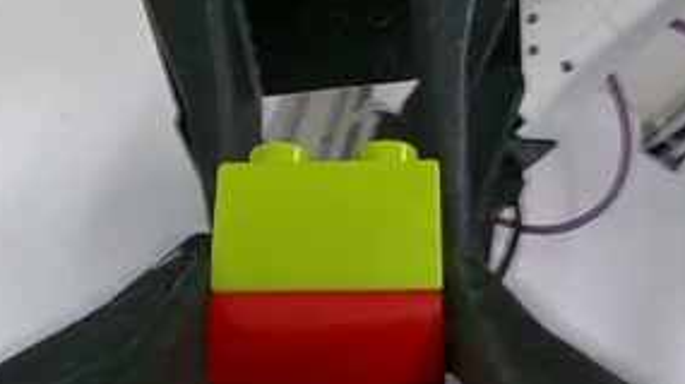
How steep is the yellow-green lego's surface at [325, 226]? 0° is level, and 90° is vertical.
38 deg.
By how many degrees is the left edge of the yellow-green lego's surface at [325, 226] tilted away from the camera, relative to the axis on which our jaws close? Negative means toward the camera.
4
